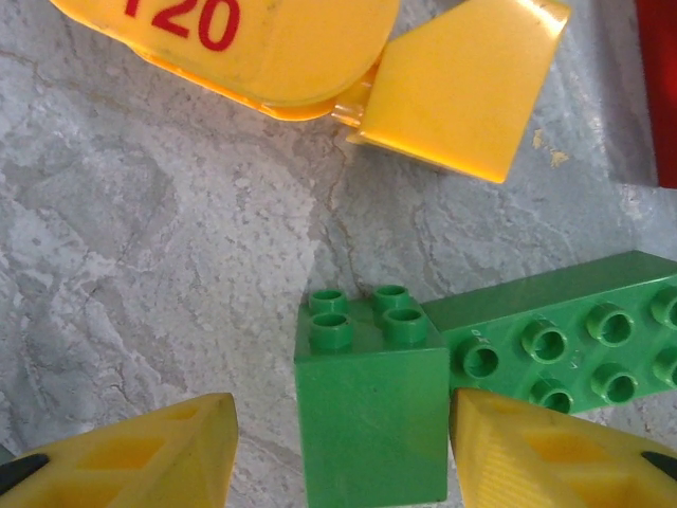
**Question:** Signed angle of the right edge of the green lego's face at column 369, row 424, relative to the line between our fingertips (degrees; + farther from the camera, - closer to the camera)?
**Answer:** 3

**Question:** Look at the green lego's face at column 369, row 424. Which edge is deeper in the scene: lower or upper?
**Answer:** the lower edge

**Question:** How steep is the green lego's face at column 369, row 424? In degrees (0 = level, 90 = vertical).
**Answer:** 1 degree

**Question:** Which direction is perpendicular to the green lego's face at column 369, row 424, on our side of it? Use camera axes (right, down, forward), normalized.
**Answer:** x=0.04, y=0.23, z=-0.97

